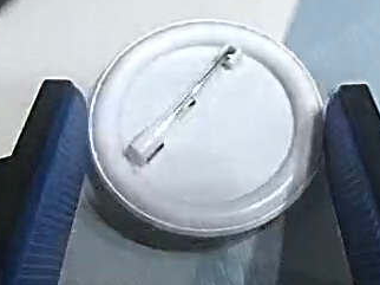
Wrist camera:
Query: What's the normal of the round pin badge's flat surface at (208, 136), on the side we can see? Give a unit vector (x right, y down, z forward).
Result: (0.00, -0.31, -0.95)
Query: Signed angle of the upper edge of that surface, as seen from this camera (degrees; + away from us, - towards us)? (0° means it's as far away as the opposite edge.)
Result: 19
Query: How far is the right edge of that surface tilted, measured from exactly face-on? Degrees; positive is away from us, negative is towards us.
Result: 1
